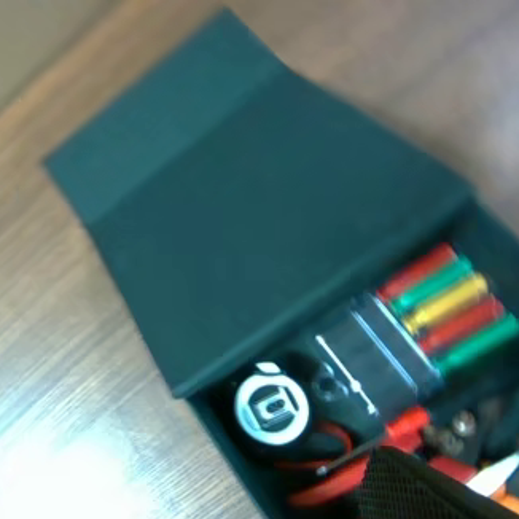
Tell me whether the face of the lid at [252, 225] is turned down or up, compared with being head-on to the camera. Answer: Up
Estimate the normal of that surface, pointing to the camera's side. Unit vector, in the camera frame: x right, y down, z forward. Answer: (-0.34, -0.52, -0.78)
